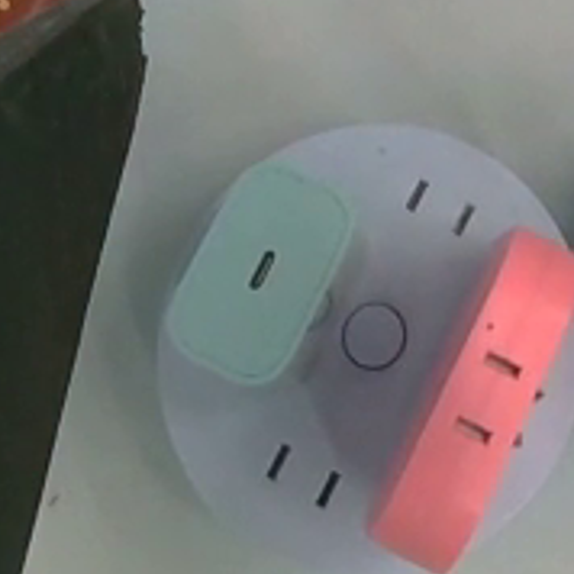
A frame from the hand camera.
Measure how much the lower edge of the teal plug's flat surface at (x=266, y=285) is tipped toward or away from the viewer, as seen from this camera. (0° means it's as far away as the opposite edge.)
6 deg toward the viewer.
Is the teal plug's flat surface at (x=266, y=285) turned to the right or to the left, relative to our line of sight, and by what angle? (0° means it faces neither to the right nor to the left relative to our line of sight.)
5 deg to the left.
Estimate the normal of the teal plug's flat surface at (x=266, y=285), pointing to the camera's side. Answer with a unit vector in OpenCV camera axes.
x=-0.08, y=-0.11, z=-0.99
